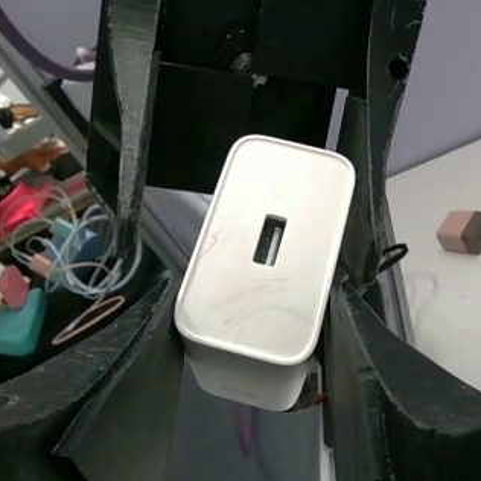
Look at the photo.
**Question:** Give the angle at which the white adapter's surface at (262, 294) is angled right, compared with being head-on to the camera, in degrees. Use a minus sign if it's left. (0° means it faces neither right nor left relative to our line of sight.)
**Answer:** 3

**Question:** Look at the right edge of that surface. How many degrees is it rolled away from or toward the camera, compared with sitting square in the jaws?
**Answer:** away by 5°

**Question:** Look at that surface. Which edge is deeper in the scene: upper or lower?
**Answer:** upper

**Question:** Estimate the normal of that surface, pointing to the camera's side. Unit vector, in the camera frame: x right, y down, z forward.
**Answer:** x=0.02, y=-0.33, z=-0.94

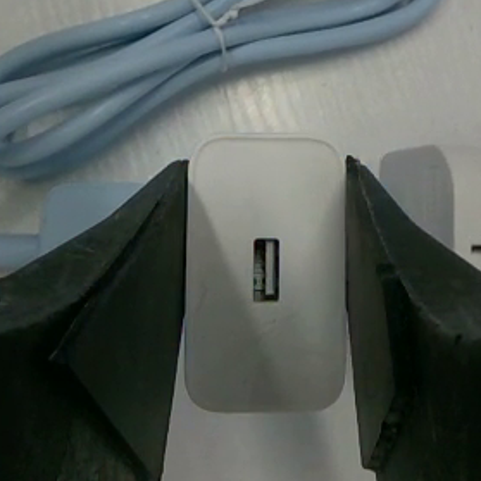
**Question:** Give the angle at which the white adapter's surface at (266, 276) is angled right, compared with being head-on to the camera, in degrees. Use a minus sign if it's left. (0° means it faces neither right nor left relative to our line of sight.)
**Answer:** 2

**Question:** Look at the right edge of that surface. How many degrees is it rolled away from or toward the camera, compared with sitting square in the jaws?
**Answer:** away by 5°

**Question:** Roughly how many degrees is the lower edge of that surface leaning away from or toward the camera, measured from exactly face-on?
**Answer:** away by 6°

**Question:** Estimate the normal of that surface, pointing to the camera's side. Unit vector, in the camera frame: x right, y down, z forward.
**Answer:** x=0.00, y=0.06, z=-1.00

